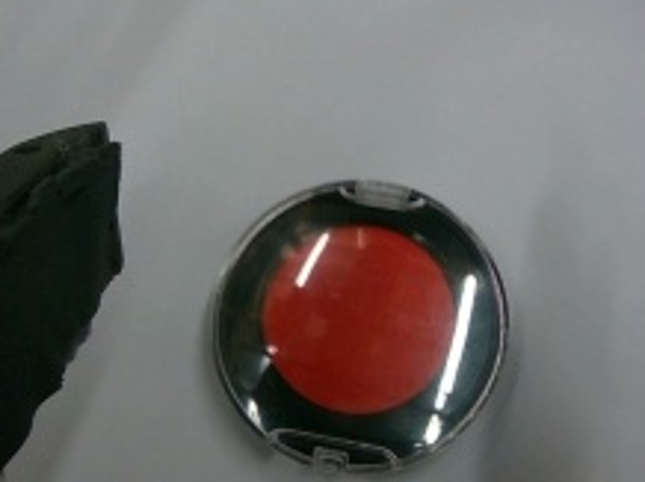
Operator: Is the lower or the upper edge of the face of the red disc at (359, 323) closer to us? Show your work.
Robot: Normal (right, down, forward): (-0.04, -0.41, -0.91)
Result: the lower edge
